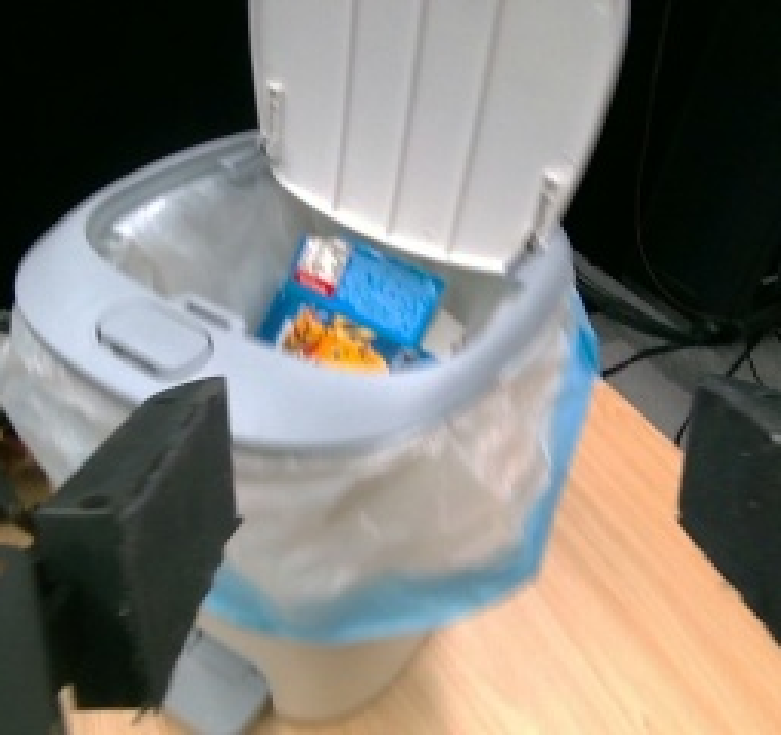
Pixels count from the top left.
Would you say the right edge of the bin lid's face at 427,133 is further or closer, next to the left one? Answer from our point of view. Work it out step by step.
Normal (right, down, forward): (-0.52, 0.45, -0.73)
Result: Closer

